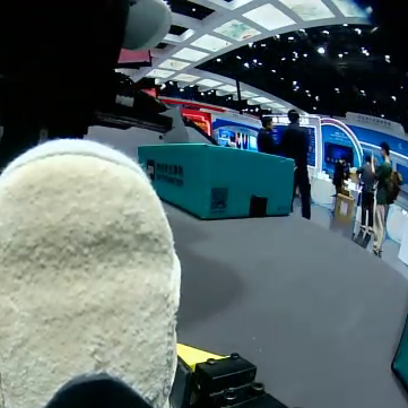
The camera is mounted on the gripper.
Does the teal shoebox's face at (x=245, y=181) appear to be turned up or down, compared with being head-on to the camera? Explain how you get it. Normal (right, down, forward): x=0.56, y=0.21, z=-0.80
Result: Down.
